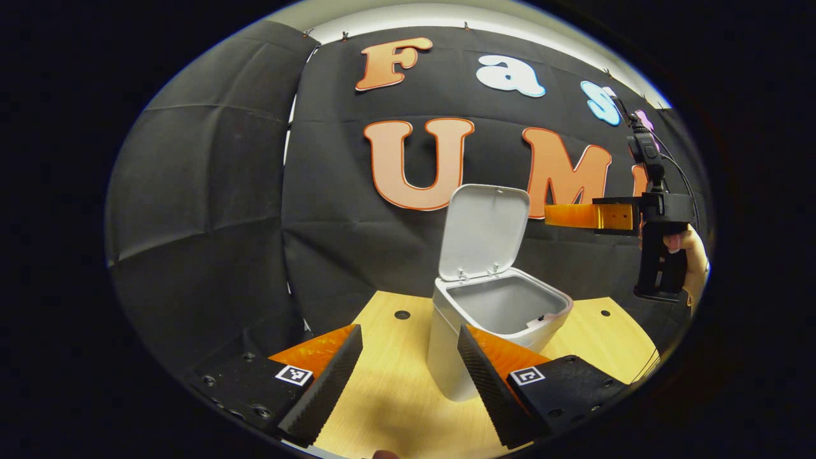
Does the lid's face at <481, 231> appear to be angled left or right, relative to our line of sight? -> right
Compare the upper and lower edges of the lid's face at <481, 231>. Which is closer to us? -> the upper edge
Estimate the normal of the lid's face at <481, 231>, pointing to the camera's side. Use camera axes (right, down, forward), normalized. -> [0.29, 0.34, -0.90]
